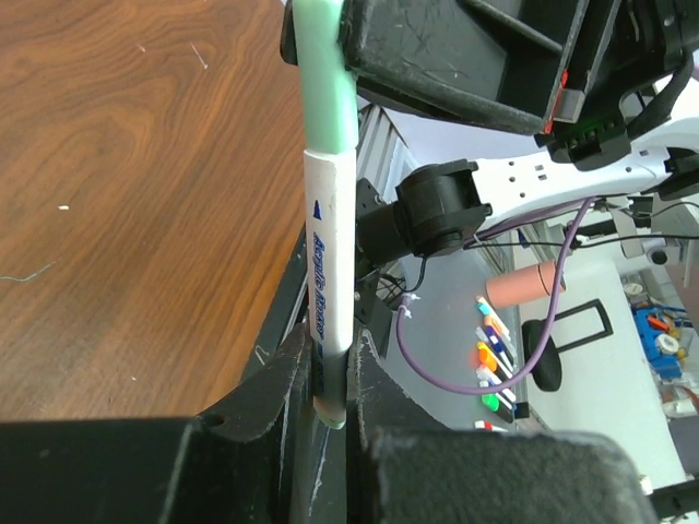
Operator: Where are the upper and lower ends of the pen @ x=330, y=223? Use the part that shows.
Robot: x=328, y=0 and x=332, y=428
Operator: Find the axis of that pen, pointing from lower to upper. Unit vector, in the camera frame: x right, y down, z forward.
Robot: x=0.01, y=-0.87, z=-0.49
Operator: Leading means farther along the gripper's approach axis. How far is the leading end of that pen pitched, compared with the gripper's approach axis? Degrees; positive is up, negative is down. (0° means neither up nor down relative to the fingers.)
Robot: 72
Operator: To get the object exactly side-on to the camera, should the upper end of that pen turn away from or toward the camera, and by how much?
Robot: Turn it away from the camera by 31°
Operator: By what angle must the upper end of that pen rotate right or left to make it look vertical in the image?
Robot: Turn it right by 1°
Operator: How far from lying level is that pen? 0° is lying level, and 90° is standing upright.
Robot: 34°
